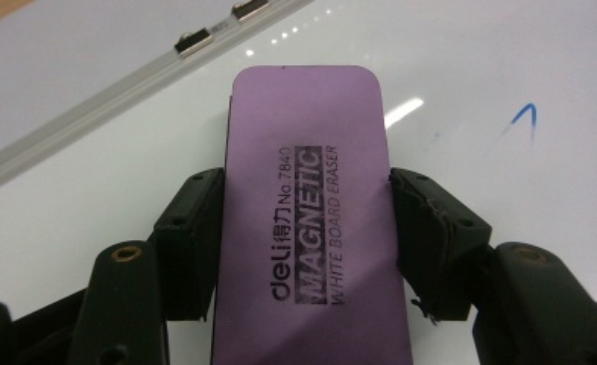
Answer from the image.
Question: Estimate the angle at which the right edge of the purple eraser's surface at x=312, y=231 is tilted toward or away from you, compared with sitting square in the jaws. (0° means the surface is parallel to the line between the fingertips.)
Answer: 1 degree toward

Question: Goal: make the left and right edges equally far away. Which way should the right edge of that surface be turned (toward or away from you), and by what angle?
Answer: Turn it 5 degrees toward me

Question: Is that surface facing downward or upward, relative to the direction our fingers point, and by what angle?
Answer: 40 degrees up

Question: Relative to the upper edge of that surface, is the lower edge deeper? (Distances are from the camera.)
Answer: No

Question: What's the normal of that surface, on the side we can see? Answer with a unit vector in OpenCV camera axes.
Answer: x=0.04, y=-0.38, z=-0.93

